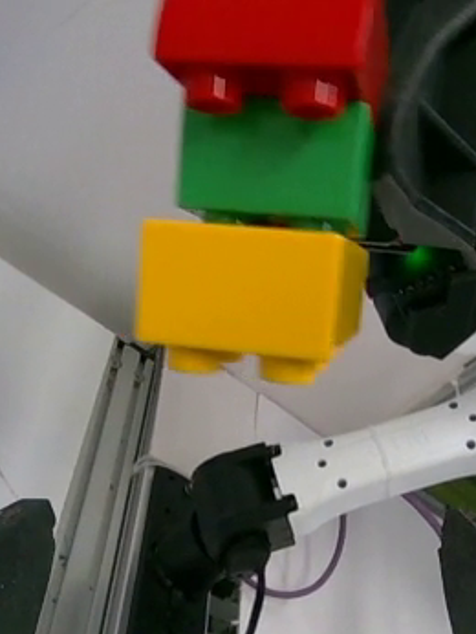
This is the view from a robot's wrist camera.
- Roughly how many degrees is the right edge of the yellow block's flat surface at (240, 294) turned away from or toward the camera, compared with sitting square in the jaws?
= toward the camera by 9°
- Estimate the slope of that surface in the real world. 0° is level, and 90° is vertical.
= 72°
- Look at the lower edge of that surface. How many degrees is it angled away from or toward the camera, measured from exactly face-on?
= 0°
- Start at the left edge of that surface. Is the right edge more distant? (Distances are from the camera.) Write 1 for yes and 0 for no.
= 0
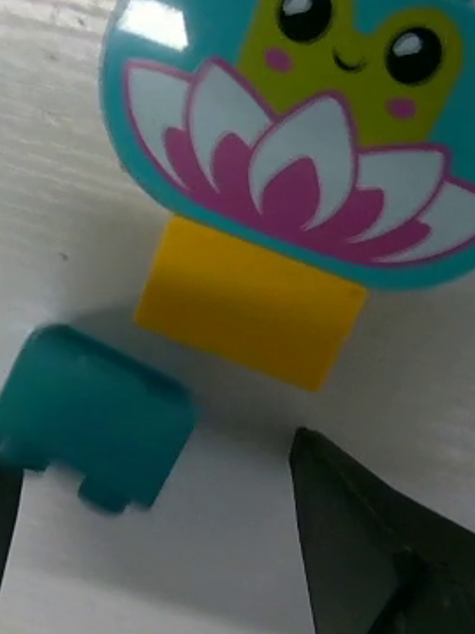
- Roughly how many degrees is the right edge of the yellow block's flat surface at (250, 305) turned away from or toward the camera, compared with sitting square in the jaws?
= toward the camera by 9°
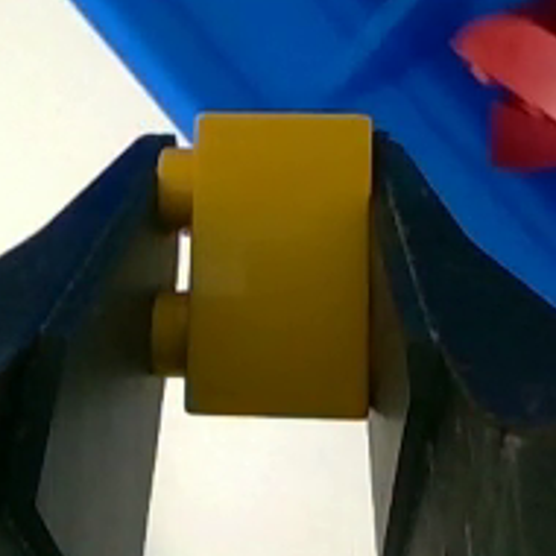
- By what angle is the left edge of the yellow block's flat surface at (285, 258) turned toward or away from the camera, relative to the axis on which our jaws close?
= away from the camera by 3°
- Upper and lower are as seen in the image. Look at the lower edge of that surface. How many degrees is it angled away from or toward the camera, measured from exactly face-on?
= 0°
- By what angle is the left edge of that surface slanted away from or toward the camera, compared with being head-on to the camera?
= away from the camera by 4°
